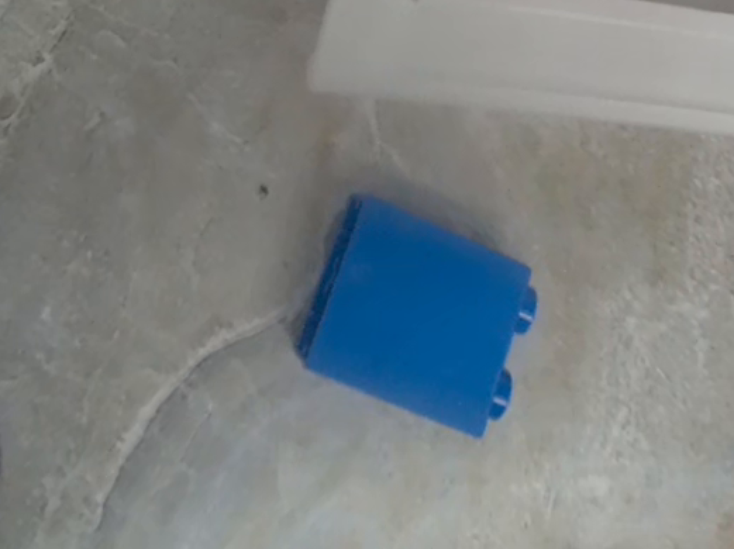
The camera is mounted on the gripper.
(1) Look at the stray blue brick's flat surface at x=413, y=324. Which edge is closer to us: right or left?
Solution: left
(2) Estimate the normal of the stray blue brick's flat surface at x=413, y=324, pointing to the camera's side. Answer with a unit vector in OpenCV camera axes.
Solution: x=0.20, y=0.11, z=-0.97
